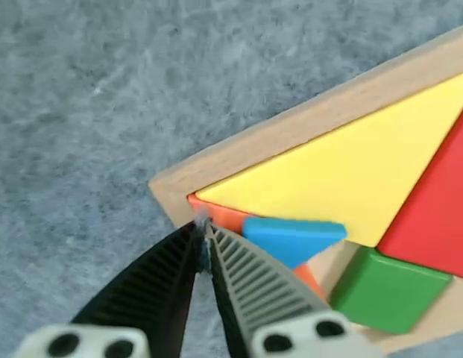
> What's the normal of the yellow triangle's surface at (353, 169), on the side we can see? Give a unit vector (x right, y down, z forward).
x=0.02, y=0.43, z=-0.90
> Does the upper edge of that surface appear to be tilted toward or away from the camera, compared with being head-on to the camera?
toward
